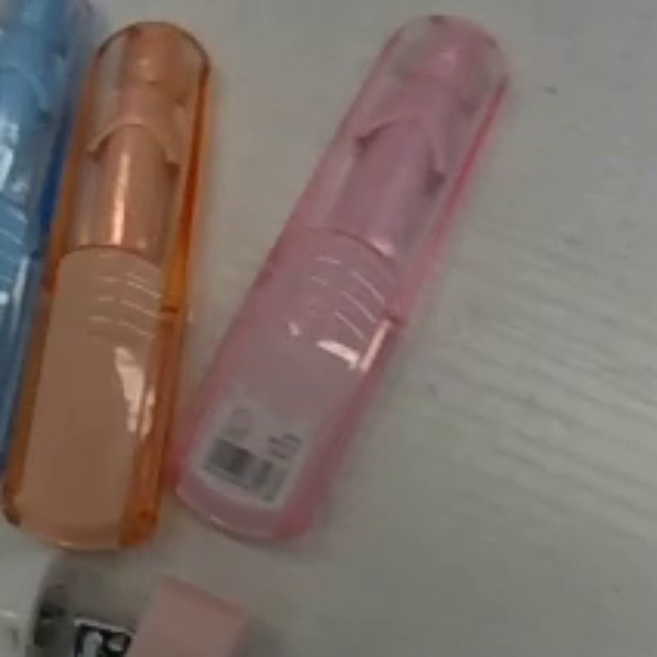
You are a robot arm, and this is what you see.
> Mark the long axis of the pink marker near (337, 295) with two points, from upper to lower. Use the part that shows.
(466, 21) and (226, 531)
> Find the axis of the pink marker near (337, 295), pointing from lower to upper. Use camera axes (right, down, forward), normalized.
x=0.42, y=-0.89, z=0.16
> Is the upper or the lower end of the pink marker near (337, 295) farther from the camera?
Upper
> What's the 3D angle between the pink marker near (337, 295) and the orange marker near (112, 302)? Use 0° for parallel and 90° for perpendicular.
14 degrees
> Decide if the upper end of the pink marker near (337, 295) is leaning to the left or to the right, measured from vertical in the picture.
Right
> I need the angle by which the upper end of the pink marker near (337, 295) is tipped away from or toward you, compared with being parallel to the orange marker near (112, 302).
2 degrees toward
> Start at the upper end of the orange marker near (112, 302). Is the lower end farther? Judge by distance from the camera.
No
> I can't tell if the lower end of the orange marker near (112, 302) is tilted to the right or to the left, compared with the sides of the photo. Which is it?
Left
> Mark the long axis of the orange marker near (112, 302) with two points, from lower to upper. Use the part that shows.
(68, 547) and (162, 23)
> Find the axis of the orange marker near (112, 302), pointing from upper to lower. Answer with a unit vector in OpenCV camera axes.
x=-0.19, y=0.96, z=-0.19
